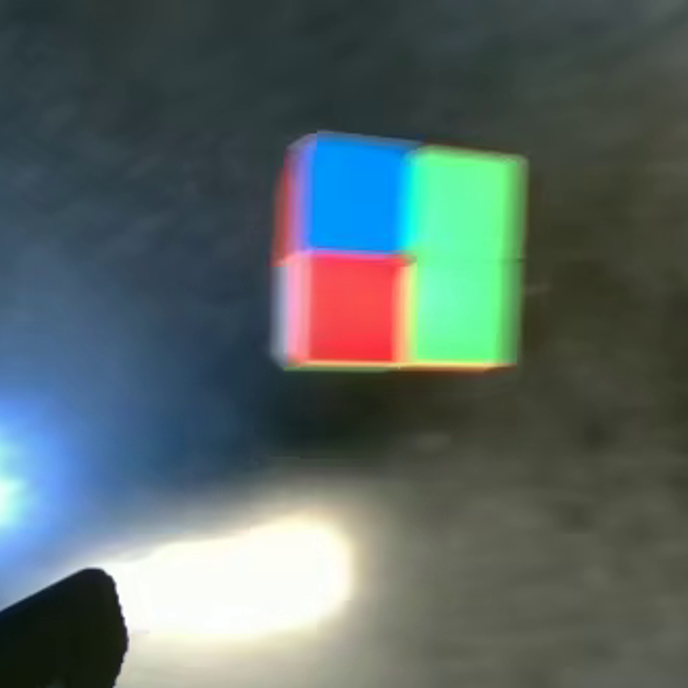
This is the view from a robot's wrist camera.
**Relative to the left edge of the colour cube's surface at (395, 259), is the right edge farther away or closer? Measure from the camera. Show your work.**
Normal (right, down, forward): x=0.13, y=0.01, z=-0.99
Result: Farther away

